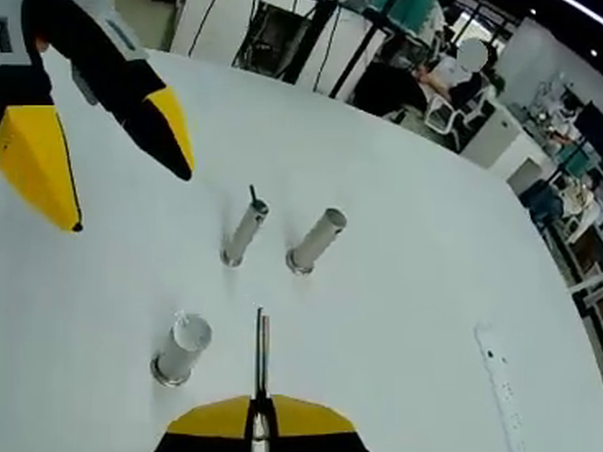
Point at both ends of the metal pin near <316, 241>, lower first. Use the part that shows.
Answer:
<291, 270> and <340, 212>
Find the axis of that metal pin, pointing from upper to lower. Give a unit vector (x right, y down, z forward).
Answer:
[-0.47, 0.62, 0.63]
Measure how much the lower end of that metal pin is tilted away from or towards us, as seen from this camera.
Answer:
40 degrees away from us
